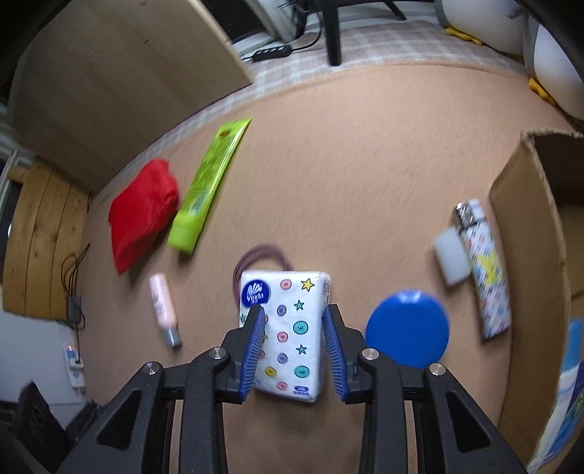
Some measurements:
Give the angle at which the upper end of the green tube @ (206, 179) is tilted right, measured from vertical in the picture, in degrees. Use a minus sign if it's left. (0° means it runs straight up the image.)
25
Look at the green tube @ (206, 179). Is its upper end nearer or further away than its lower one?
further away
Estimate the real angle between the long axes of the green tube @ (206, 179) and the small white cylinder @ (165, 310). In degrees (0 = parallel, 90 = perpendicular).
37°
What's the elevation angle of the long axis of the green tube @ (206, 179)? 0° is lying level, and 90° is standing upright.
6°
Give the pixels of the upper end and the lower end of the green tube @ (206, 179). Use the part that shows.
(241, 113) and (178, 249)
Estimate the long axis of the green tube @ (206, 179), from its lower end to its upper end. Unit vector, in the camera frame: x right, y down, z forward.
[0.25, -0.92, 0.29]
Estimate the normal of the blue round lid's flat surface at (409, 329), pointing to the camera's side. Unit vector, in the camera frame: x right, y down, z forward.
[-0.42, -0.25, -0.87]
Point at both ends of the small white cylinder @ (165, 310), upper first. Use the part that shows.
(156, 273) and (175, 347)
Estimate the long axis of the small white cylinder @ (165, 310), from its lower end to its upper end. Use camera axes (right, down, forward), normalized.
[-0.37, -0.87, 0.33]
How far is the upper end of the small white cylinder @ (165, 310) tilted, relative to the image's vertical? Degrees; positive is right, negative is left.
-15
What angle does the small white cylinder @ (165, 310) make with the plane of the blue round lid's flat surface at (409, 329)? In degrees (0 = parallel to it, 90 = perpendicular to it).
5°
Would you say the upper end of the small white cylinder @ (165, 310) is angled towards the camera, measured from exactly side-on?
no
